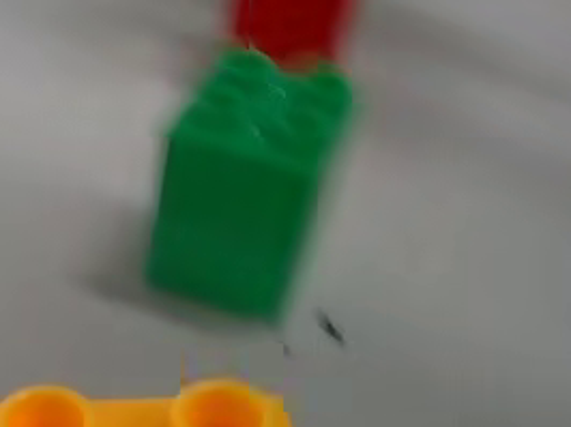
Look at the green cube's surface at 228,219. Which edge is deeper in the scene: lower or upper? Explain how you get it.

Normal (right, down, forward): (-0.18, 0.49, -0.85)
Result: lower

